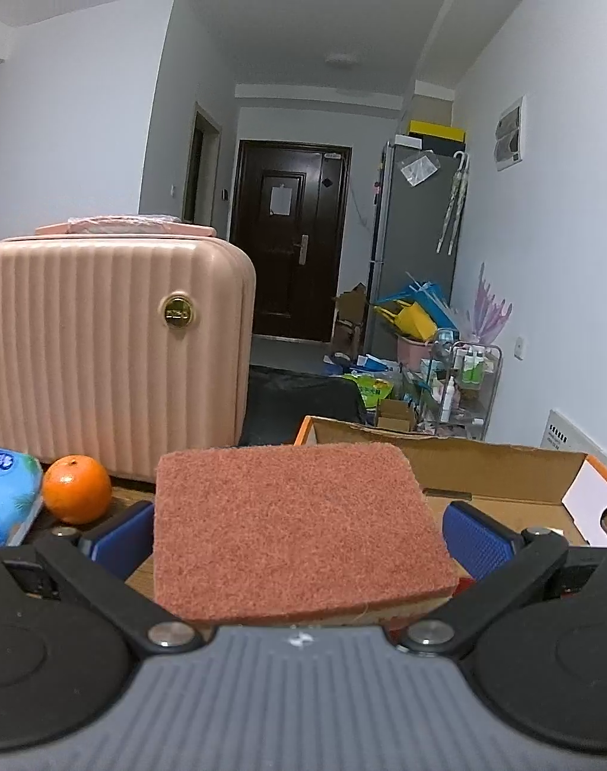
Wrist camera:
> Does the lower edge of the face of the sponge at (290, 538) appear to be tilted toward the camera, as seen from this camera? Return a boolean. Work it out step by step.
Normal (right, down, forward): (0.11, -0.84, -0.53)
Result: true
